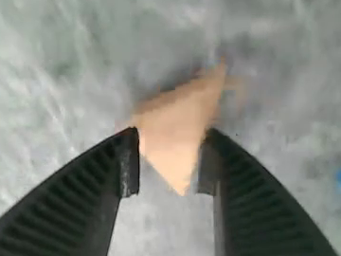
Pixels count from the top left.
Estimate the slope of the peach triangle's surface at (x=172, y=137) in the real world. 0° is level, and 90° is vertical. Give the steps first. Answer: Normal (right, down, forward): (-0.10, 0.53, -0.84)
Up: (-0.13, 0.48, -0.87)
Result: 4°
